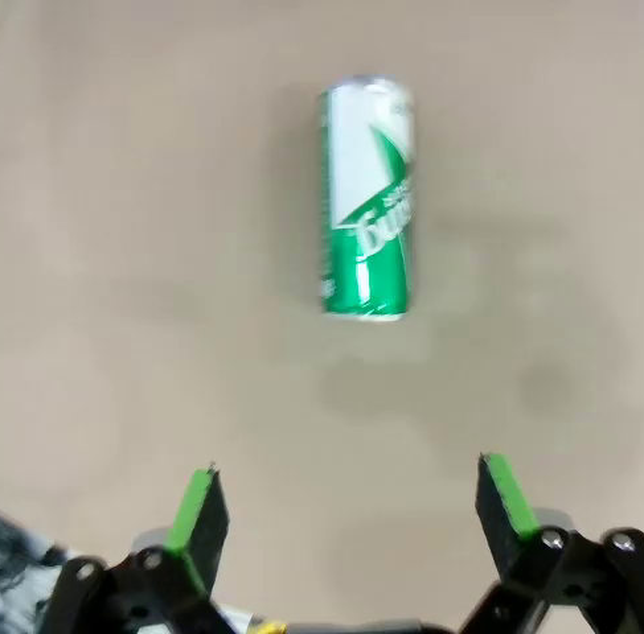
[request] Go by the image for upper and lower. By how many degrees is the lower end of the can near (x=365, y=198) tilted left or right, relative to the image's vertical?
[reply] Right by 1°.
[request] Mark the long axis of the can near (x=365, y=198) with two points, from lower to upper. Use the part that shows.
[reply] (x=367, y=320) and (x=362, y=77)
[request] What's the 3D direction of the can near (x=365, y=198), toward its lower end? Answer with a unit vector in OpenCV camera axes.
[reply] [0.03, 0.99, 0.11]
